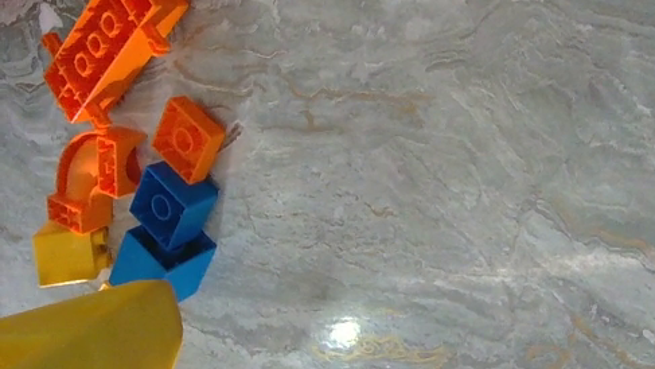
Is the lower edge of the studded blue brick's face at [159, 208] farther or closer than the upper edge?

farther

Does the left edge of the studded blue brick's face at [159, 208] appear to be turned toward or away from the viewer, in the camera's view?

away from the viewer

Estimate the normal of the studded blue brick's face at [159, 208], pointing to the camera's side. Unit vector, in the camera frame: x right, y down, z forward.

(-0.49, 0.29, -0.82)

